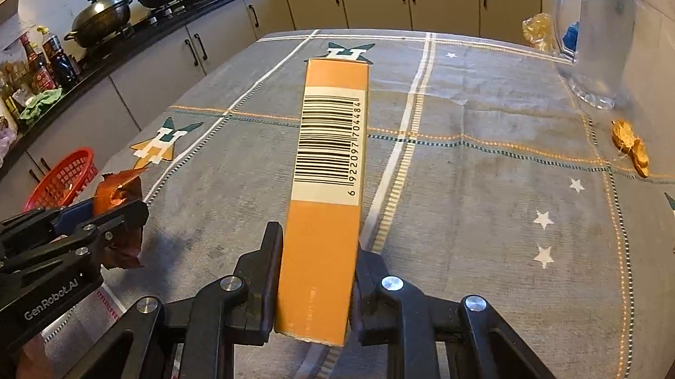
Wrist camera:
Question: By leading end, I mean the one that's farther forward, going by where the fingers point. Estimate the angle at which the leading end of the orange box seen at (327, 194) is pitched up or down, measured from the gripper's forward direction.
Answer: 60° up

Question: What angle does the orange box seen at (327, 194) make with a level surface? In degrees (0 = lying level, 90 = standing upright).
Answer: 30°

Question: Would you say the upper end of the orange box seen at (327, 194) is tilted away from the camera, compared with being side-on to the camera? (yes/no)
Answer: Yes

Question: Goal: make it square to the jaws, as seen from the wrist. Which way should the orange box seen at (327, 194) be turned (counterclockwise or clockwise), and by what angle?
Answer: Turn it 8° counterclockwise

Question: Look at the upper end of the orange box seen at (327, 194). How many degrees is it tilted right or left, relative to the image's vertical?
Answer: 6° right

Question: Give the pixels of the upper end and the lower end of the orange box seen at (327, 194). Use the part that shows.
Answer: (340, 43) and (308, 344)

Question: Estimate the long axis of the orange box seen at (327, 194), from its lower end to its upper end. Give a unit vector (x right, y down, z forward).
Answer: [0.10, -0.98, 0.16]

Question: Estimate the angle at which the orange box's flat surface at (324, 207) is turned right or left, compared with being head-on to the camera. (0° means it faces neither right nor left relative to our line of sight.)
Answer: 4° left

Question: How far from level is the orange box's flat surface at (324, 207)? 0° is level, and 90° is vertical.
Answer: 31°

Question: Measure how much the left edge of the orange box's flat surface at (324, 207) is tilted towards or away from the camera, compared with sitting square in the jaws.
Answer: 8° away

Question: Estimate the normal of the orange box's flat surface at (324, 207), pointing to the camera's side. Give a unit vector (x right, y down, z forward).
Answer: [-0.02, -0.16, -0.99]

